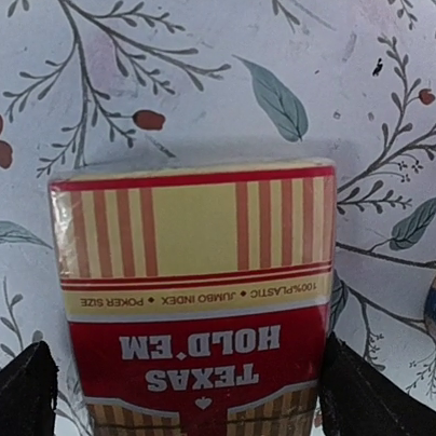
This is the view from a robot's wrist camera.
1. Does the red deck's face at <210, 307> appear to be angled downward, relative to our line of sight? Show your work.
Normal (right, down, forward): x=0.14, y=0.22, z=-0.97
Result: Yes.
